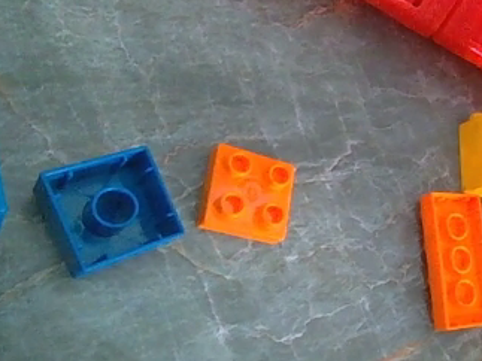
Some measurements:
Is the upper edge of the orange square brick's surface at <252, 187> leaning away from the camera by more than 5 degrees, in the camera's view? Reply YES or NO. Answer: YES
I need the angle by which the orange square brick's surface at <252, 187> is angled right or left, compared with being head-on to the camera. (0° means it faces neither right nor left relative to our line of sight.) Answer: 20 degrees right.
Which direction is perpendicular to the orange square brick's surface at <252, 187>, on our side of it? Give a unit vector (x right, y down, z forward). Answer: [0.31, -0.22, -0.92]
